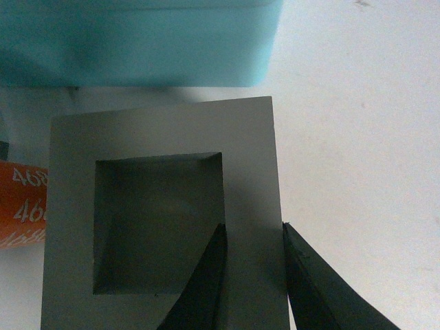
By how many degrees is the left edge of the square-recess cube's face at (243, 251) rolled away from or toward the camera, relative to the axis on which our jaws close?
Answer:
7 degrees away
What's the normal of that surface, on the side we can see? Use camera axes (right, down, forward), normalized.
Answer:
x=-0.11, y=-0.18, z=-0.98
